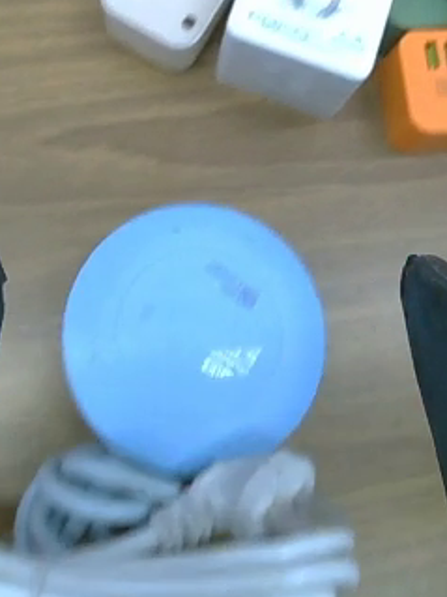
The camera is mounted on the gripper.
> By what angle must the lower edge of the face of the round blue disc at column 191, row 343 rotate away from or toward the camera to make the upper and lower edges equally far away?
turn it 5 degrees away from the camera
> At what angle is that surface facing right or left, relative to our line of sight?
10 degrees right
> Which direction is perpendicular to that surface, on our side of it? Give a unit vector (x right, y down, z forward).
[0.22, -0.14, -0.97]
